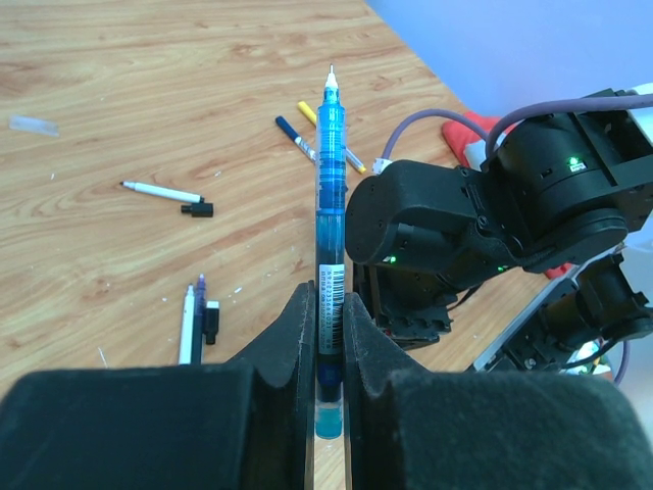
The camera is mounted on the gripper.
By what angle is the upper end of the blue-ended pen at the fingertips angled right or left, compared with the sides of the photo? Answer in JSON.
{"direction": "right", "degrees": 1}
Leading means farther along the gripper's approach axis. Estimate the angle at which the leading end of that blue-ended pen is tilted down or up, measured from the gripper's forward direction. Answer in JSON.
{"direction": "up", "degrees": 41}
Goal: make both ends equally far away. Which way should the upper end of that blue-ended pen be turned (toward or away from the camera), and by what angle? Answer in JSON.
{"turn": "away", "degrees": 1}
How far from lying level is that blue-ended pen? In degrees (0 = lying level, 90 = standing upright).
31 degrees
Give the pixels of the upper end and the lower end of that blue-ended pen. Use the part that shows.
(332, 65) and (328, 438)
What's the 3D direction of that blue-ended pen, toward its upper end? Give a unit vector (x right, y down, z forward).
(0.01, -1.00, 0.00)
